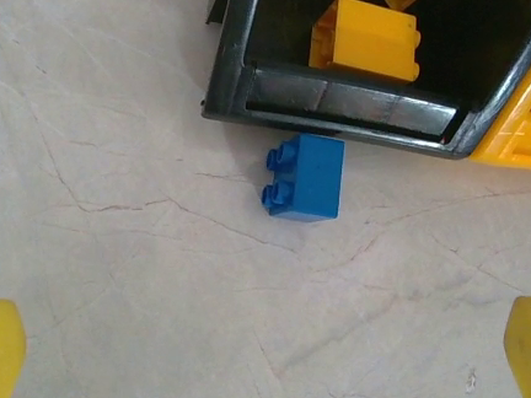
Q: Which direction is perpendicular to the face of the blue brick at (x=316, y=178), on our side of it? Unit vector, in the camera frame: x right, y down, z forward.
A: (0.23, -0.08, -0.97)
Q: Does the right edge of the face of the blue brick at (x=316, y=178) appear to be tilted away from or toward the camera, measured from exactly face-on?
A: away from the camera
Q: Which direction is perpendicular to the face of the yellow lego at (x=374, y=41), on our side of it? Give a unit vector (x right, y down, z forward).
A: (0.26, -0.08, -0.96)
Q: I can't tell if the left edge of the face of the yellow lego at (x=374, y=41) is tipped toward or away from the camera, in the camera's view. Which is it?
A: toward the camera
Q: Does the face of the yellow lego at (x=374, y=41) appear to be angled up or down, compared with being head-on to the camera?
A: up
